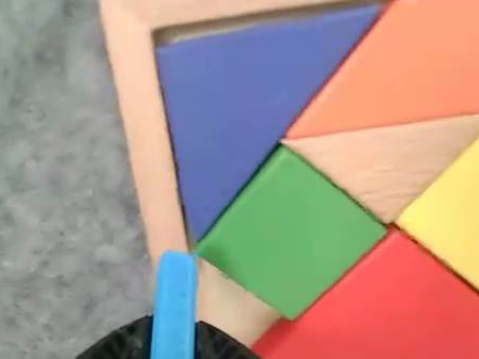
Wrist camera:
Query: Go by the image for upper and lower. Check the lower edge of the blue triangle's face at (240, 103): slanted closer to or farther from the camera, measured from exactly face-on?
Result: farther
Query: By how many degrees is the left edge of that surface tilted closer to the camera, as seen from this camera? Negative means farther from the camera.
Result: 6
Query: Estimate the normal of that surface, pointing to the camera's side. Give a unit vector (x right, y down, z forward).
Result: (0.10, 0.33, -0.94)
